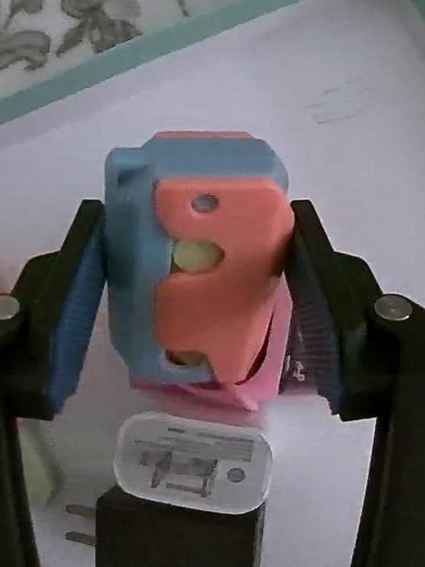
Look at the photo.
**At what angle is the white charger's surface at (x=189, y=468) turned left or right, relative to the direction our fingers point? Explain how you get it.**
Normal (right, down, forward): x=-0.14, y=0.01, z=-0.99
Fingers: x=-0.04, y=-0.61, z=0.79
Result: Left by 14°.

